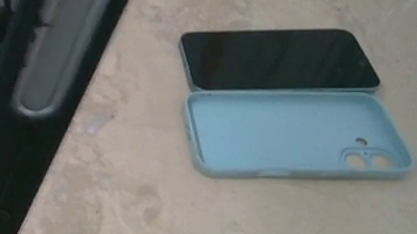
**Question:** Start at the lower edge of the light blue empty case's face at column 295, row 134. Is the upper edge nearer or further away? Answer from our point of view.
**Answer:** Further away.

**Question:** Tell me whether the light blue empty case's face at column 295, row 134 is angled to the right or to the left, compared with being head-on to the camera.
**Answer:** To the right.

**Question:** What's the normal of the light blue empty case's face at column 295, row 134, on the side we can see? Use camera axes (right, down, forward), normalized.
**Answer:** (0.26, -0.60, -0.76)

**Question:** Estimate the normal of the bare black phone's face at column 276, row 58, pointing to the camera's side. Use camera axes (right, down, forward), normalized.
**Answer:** (0.25, -0.61, -0.75)

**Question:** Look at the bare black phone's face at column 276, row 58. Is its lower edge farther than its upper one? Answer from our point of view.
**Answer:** No.

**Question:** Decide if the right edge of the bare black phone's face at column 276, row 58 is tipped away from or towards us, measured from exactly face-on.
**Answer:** Away from us.

